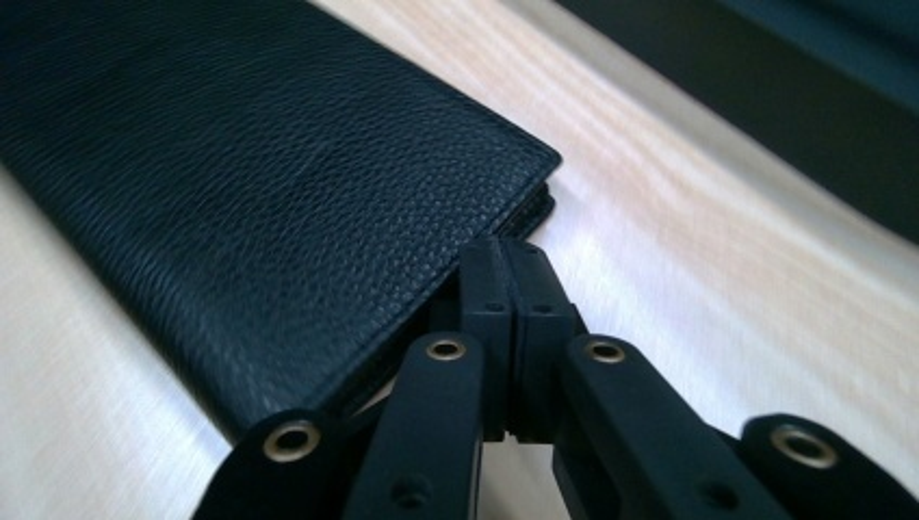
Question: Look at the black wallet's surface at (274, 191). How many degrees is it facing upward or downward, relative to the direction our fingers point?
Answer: Upward by 43°

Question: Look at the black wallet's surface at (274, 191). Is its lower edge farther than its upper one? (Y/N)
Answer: N

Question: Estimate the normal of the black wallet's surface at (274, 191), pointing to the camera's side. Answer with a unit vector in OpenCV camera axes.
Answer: x=-0.03, y=-0.43, z=-0.90

